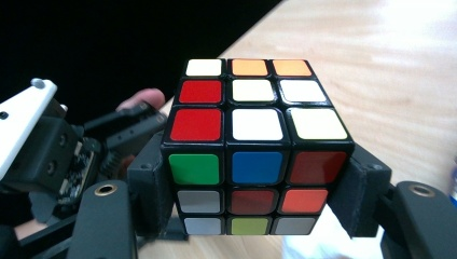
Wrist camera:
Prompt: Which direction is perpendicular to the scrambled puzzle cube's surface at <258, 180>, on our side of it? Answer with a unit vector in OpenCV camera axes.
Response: [0.00, 0.60, -0.80]

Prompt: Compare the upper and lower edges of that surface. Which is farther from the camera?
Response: Lower.

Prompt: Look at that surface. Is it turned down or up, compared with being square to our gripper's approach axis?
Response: Down.

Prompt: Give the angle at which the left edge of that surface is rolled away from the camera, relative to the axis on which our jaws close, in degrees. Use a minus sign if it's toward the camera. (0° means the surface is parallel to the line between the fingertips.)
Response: 0

